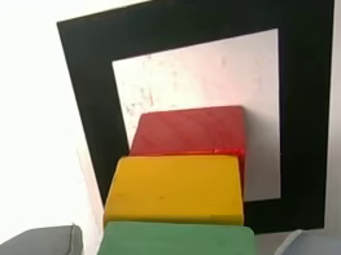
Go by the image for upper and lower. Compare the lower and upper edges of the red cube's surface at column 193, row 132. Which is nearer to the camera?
Lower
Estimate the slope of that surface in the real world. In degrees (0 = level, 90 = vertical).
89 deg
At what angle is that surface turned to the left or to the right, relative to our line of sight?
5 deg left
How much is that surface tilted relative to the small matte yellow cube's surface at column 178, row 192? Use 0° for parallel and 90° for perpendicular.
1 deg
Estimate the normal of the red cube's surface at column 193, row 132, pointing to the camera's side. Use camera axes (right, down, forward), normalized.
x=-0.06, y=-0.91, z=-0.40
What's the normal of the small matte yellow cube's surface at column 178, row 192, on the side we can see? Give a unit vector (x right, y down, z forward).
x=-0.04, y=-0.91, z=-0.41
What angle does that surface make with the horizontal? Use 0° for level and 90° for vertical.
88 deg
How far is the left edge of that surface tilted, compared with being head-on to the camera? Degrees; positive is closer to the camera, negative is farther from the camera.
-3
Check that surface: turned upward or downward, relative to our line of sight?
Up
